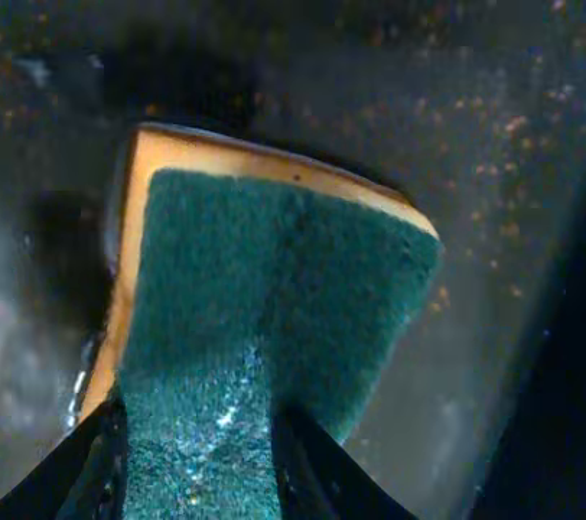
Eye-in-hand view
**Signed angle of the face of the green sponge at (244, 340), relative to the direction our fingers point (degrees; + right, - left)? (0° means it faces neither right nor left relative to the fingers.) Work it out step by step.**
Normal (right, down, forward): [0.19, 0.41, -0.89]
Fingers: [-0.17, -0.44, 0.88]
Result: 1

